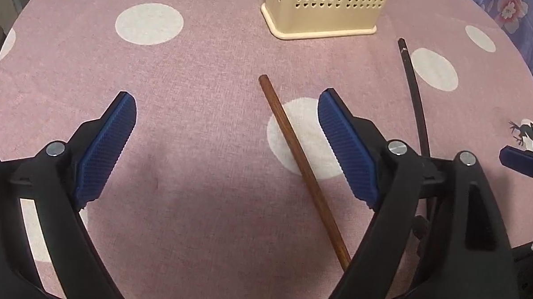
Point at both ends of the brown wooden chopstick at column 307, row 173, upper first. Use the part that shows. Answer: column 262, row 74 and column 349, row 268
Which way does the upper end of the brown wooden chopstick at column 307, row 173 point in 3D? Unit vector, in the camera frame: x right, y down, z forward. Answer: [-0.34, -0.88, 0.35]
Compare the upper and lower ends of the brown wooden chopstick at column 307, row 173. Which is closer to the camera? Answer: Lower
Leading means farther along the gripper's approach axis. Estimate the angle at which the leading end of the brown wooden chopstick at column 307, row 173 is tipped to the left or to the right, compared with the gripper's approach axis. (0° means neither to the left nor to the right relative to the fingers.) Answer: Left by 16 degrees
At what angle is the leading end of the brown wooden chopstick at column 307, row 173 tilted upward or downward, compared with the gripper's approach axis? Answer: Up by 24 degrees
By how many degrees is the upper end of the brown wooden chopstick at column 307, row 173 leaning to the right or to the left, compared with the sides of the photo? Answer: Left by 24 degrees
